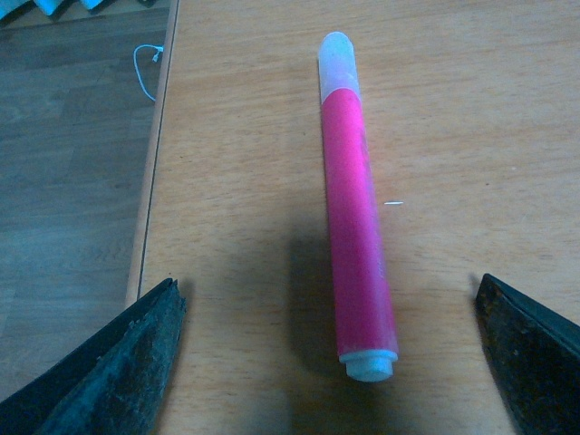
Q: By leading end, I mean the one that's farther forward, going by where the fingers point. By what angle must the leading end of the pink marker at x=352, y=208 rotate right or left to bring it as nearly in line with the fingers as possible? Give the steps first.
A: Ends: upper x=332, y=32; lower x=372, y=381
Axis, lower to upper (right, down, forward): [-0.01, -0.86, 0.51]
Fingers: [0.00, -0.49, 0.87]
Result: turn it 2 deg right
